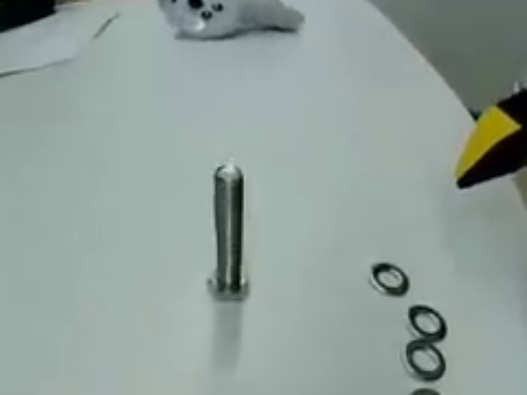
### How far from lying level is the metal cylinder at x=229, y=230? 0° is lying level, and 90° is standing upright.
90°

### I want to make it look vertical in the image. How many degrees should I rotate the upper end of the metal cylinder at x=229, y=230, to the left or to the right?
turn it to the right by 1°

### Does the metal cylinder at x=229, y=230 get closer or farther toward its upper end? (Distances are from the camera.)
closer

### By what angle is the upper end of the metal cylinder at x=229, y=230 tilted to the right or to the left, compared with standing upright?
0°

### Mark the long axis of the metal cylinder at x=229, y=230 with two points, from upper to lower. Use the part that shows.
x=227, y=163 and x=229, y=297

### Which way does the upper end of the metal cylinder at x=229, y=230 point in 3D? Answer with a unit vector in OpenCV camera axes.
x=0.06, y=-0.79, z=-0.60

